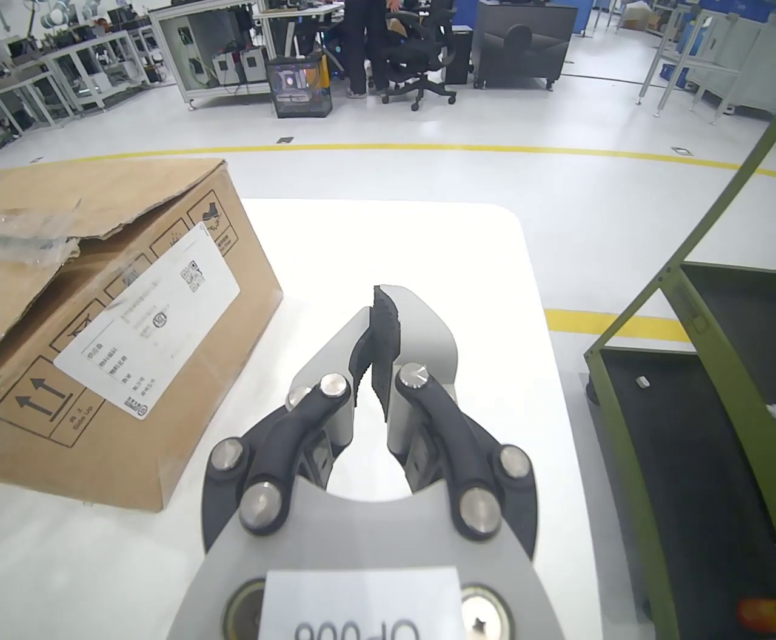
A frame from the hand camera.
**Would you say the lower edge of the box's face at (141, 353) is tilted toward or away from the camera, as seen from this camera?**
Away from the camera.

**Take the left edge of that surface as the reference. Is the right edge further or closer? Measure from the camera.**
Further.

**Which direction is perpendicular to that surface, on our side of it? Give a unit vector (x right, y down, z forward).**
[0.97, 0.17, -0.19]

